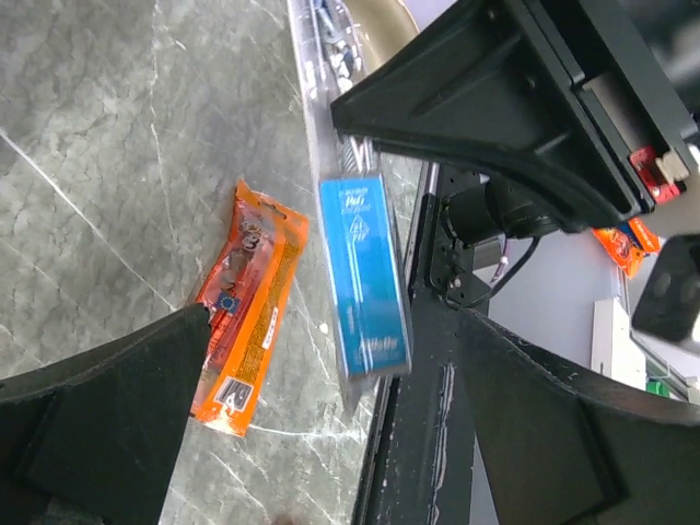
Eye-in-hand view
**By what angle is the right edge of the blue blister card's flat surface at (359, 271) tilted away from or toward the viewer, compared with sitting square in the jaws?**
3 deg away

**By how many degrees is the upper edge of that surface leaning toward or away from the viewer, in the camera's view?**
3 deg away

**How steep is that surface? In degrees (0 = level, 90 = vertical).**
38 deg

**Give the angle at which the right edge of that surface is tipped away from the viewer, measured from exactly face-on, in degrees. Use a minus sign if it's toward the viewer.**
4

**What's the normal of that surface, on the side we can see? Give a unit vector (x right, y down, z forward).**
[0.05, -0.08, -1.00]

